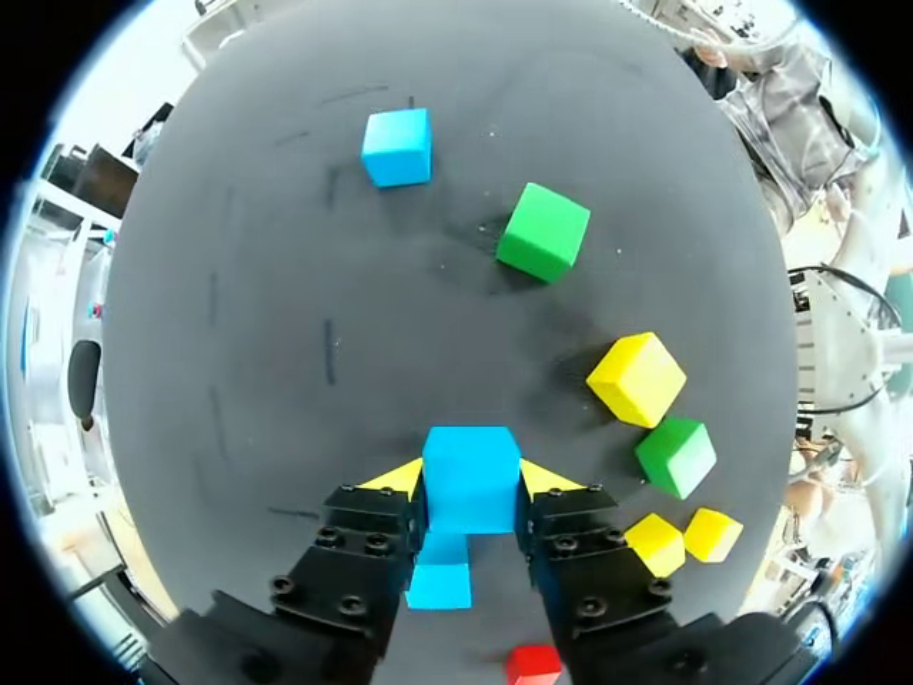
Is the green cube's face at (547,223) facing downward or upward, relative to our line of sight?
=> Upward.
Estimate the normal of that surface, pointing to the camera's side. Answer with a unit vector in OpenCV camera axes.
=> x=0.01, y=-0.09, z=-1.00
